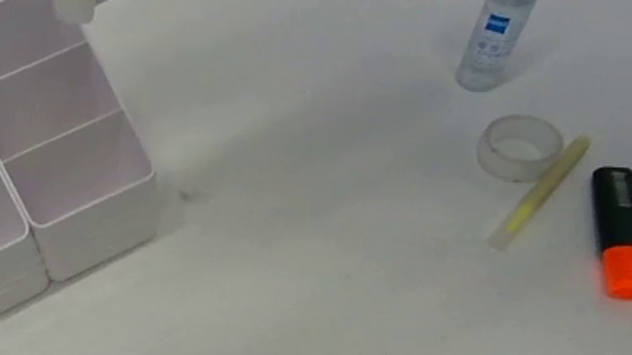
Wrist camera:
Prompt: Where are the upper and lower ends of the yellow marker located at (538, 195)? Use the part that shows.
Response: (588, 138) and (493, 247)

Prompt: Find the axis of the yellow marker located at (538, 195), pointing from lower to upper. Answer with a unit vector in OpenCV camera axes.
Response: x=0.57, y=-0.59, z=0.58

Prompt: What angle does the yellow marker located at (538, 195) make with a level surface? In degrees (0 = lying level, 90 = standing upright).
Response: 1 degree

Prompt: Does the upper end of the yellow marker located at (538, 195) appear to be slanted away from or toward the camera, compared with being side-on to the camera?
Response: Away

